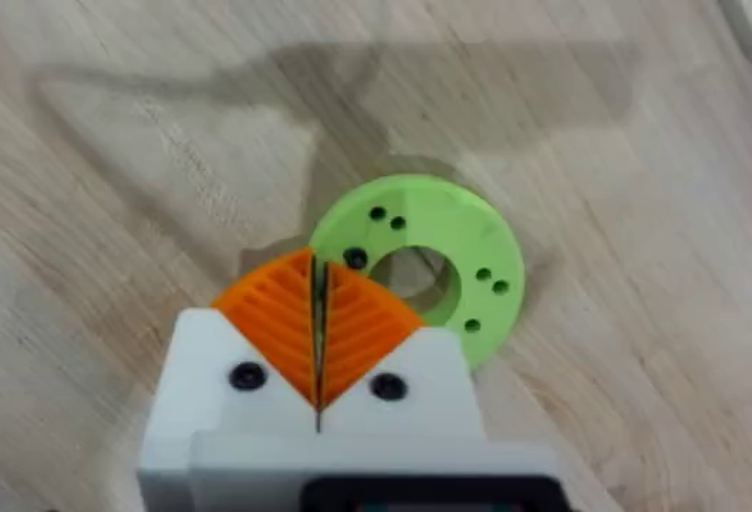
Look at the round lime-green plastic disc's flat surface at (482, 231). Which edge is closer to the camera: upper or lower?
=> The upper edge
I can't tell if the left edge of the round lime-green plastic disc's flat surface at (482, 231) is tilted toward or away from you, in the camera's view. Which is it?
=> Toward me
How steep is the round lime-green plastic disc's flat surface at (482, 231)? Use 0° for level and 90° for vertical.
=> 7 degrees
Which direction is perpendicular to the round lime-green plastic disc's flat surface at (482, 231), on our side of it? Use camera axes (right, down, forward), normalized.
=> (0.14, 0.38, -0.91)
